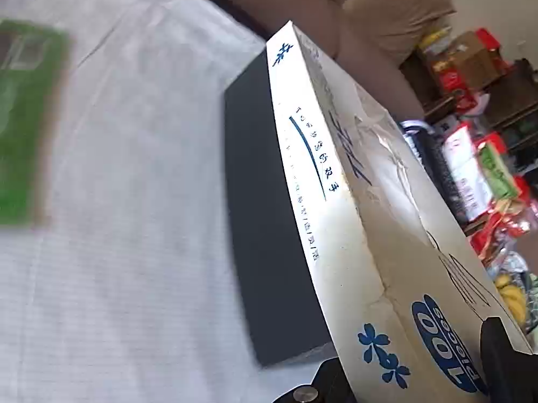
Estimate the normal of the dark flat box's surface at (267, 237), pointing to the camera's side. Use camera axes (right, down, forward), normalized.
(-0.79, -0.22, -0.58)
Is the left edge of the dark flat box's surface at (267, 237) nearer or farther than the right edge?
farther
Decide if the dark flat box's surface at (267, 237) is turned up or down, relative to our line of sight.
up
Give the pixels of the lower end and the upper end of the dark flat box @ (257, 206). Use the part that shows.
(294, 360) and (245, 50)
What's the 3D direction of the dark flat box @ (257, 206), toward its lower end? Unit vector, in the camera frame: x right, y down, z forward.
(0.16, 0.83, -0.54)
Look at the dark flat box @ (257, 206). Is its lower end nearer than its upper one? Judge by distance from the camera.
yes
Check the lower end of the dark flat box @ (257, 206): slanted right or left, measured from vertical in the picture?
right
